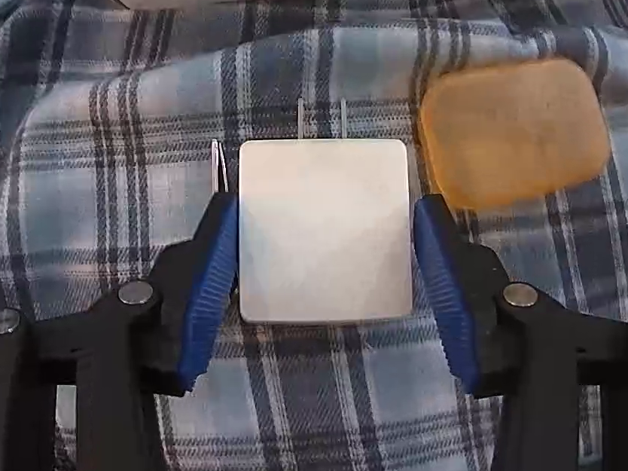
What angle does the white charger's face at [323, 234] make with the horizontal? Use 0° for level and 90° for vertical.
4 deg
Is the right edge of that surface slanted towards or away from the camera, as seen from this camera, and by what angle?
0 deg
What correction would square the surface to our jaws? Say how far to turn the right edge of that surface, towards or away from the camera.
0 deg
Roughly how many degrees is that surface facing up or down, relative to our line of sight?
0 deg
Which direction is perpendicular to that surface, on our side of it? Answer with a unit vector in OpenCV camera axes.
[-0.02, 0.01, -1.00]
